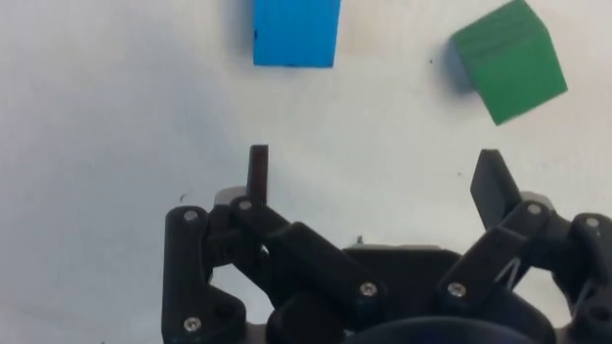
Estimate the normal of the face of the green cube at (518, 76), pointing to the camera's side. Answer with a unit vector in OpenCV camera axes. (-0.04, 0.56, -0.83)
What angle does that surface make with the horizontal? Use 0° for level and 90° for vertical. 6 degrees
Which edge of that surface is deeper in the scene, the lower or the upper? lower
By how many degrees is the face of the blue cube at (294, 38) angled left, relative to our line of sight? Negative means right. -2
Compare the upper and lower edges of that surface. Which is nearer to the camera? upper
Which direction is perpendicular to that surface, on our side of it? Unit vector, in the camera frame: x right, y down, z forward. (0.04, 0.56, -0.83)
